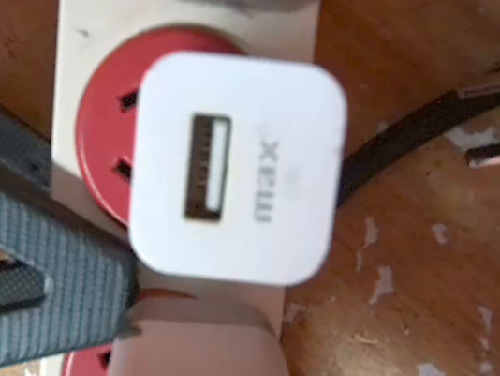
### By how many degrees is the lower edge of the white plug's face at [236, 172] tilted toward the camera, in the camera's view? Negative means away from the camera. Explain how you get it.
Normal (right, down, forward): [0.01, 0.15, -0.99]
Result: -8

